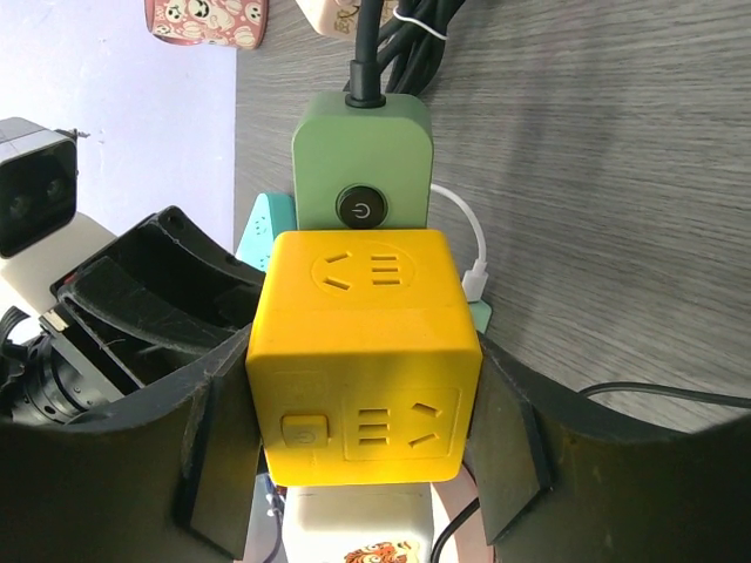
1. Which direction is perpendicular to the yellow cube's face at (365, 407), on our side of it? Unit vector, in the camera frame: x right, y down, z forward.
(0.05, 0.52, -0.85)
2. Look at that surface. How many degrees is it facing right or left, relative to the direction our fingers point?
Right by 3 degrees
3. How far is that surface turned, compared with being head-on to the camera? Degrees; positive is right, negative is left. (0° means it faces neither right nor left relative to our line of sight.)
3
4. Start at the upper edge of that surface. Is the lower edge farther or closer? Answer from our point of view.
Farther
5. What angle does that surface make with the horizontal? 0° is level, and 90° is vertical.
64 degrees
